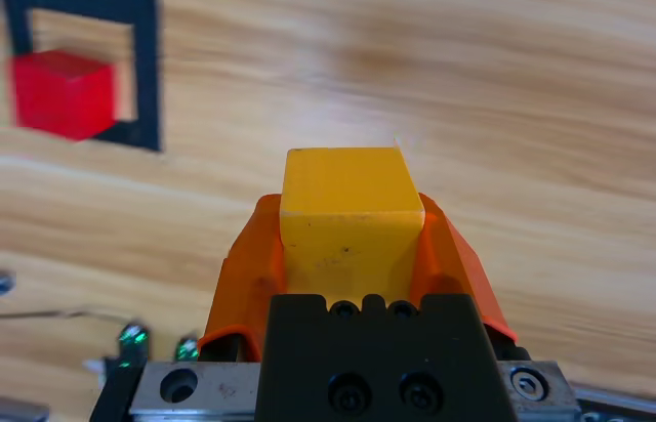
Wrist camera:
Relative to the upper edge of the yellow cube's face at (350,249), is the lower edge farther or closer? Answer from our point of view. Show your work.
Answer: Normal (right, down, forward): x=0.02, y=0.56, z=-0.83
Result: farther
